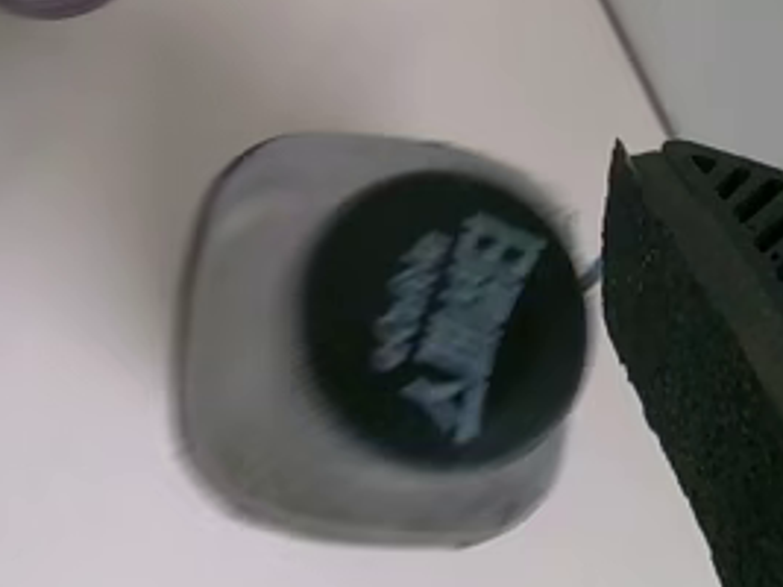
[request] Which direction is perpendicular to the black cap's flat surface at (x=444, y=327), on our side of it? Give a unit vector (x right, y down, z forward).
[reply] [0.12, -0.11, -0.99]
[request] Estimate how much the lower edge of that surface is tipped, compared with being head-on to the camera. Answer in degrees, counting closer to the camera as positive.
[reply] 5
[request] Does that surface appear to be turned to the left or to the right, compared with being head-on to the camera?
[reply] right
